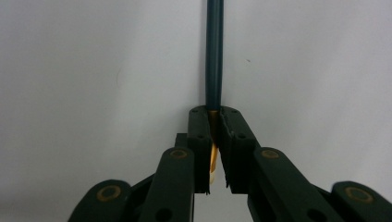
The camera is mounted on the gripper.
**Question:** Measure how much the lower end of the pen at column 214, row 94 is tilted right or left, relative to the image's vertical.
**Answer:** 0 degrees

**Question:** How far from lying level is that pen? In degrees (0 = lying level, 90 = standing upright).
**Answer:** 1 degree

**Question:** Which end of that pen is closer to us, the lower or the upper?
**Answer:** Upper

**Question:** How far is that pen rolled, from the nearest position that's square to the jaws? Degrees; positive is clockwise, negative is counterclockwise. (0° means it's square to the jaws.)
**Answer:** -2

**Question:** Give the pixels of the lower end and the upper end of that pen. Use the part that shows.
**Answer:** column 214, row 182 and column 213, row 0

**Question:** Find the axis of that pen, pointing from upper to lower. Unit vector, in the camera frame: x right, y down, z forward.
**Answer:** x=0.03, y=0.95, z=0.30

